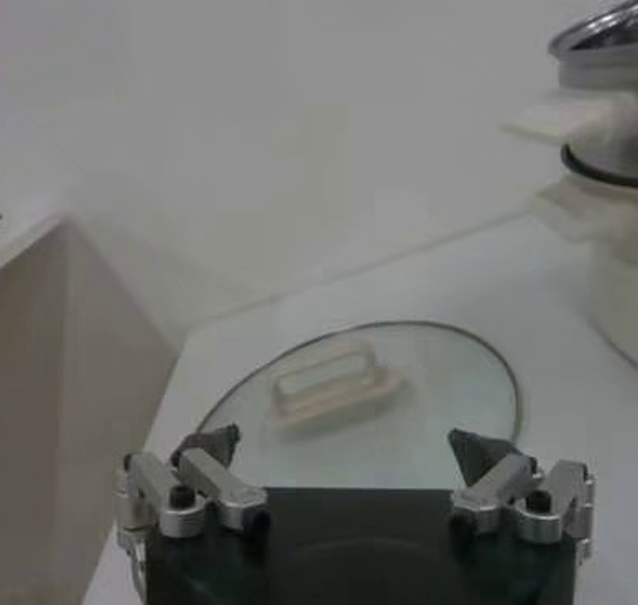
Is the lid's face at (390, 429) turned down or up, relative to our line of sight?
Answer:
Up
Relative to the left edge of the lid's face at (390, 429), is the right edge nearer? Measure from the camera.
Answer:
Yes
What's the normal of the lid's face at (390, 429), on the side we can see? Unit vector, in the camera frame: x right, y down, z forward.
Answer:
(-0.32, -0.83, -0.45)
